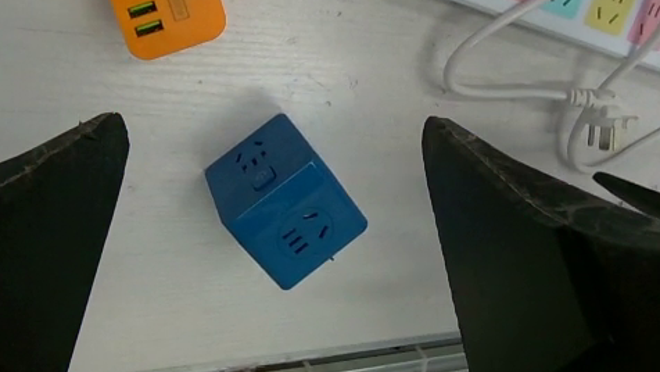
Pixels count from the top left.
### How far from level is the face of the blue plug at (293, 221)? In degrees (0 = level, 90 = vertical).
0°.

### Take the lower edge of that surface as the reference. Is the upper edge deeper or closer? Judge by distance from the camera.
Closer.

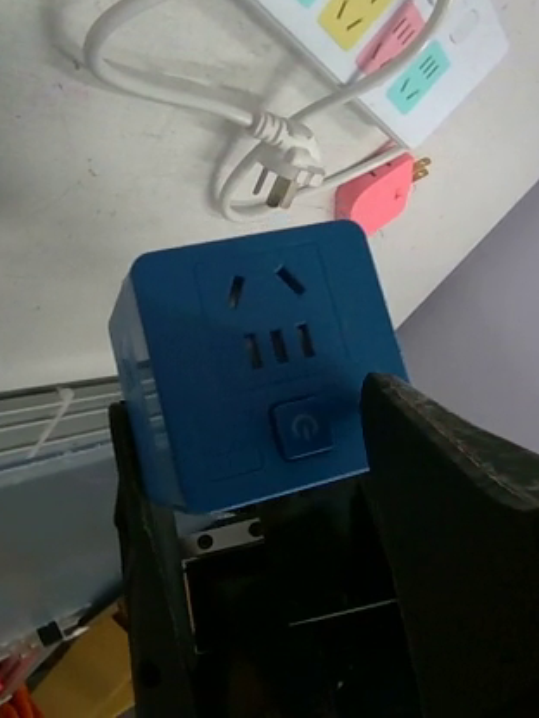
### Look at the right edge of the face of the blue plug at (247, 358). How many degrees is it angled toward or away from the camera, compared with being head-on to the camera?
Away by 15°.

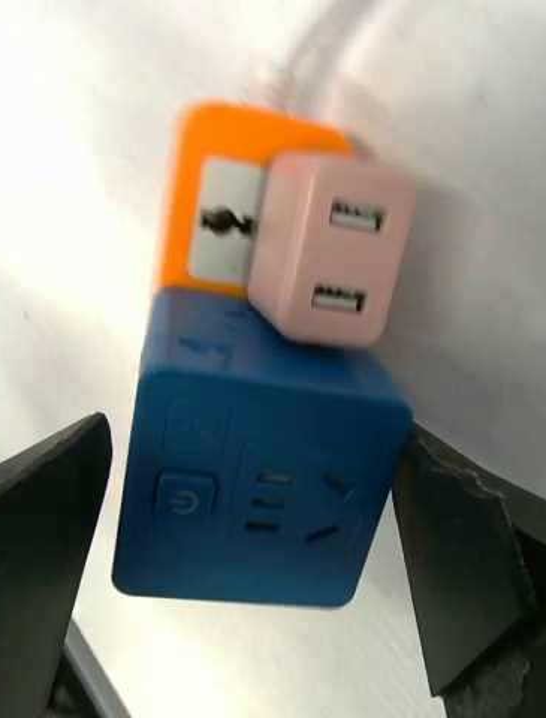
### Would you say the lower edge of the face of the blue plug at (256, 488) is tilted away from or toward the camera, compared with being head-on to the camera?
Away.

